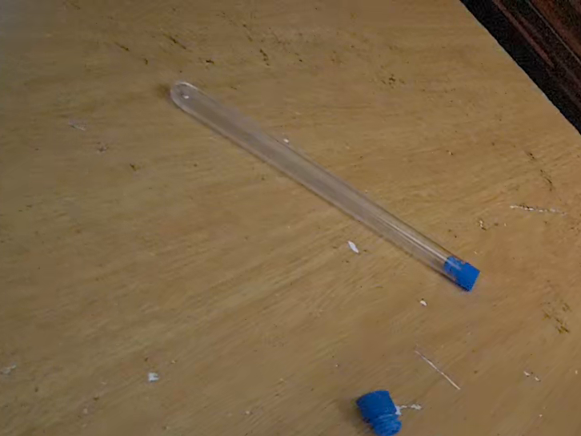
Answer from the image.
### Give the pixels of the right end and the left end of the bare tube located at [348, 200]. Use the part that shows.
[475, 282] and [172, 85]

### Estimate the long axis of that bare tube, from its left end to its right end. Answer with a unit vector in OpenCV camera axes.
(0.85, 0.49, -0.18)

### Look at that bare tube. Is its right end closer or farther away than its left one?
Closer

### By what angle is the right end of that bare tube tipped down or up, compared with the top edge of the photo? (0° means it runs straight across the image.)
Down by 33°

